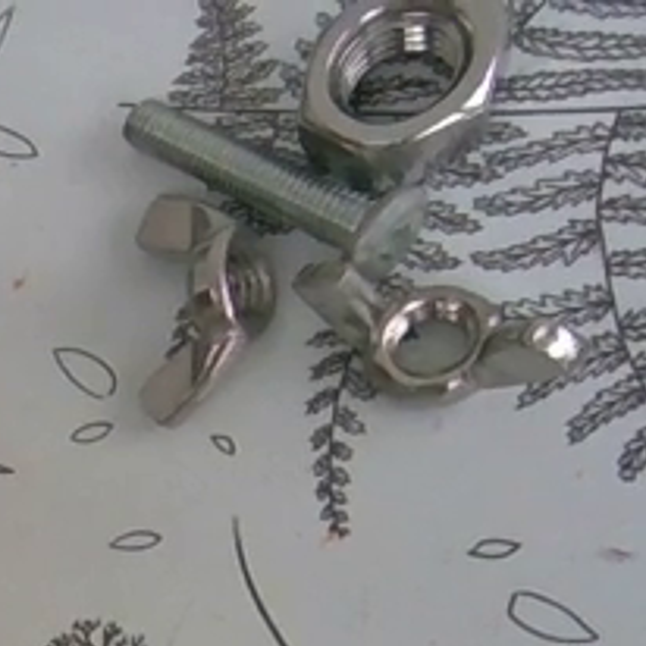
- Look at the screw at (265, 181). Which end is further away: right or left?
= Left.
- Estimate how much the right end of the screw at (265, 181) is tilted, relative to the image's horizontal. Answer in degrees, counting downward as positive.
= 25
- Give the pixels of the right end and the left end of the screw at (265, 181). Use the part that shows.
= (408, 248) and (127, 116)
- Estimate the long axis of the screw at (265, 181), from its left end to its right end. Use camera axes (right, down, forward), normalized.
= [0.77, 0.48, -0.42]
